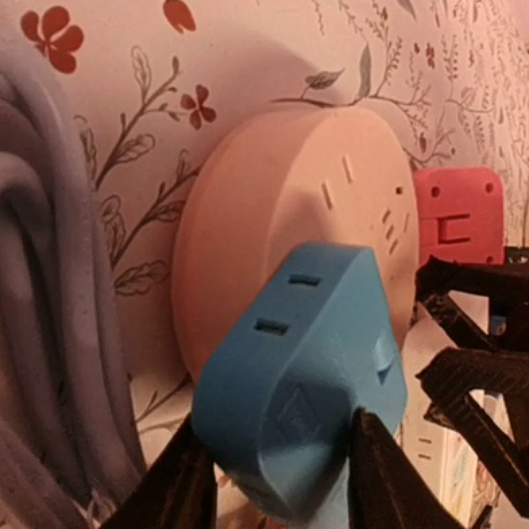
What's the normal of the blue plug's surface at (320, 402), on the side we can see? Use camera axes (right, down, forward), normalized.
(0.78, 0.08, -0.62)

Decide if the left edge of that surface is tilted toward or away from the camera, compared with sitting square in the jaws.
Toward the camera

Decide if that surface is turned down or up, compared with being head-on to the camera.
Down

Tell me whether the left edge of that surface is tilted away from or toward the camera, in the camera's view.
Toward the camera

